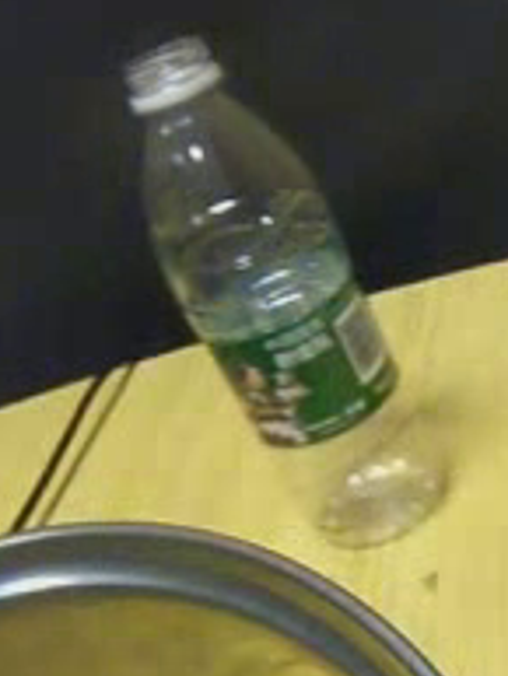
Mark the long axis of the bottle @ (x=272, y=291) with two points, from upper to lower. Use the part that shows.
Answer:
(x=153, y=48) and (x=405, y=532)
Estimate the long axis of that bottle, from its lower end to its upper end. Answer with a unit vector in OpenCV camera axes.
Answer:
[-0.44, -0.86, -0.26]
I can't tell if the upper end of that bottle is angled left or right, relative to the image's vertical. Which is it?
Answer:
Left
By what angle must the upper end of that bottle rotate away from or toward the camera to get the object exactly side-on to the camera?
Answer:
Turn it away from the camera by 14°
